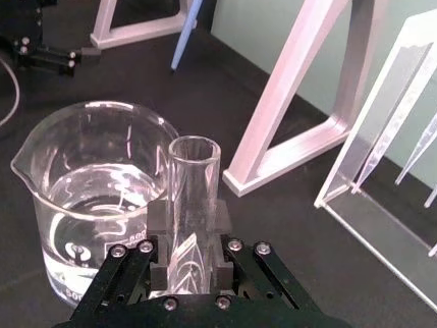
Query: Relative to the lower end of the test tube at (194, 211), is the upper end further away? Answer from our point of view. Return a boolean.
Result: false
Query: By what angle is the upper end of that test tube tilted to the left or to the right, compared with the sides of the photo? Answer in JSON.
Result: {"direction": "right", "degrees": 2}
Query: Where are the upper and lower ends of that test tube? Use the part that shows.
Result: (197, 136) and (191, 295)
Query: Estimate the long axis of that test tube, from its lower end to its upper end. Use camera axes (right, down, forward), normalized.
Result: [0.06, -0.93, -0.37]
